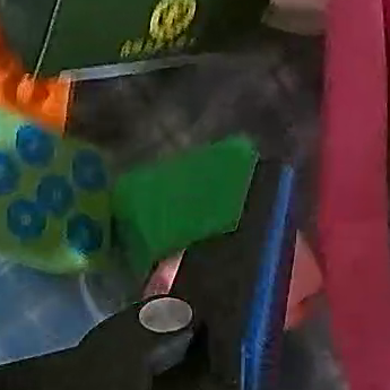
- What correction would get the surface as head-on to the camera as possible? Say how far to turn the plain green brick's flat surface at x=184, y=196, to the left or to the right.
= turn it 12° to the left
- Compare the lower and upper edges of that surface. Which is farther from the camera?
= the upper edge
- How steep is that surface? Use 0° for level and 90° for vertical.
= 3°
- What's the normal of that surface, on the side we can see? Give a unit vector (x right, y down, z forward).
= x=0.21, y=-0.32, z=-0.92
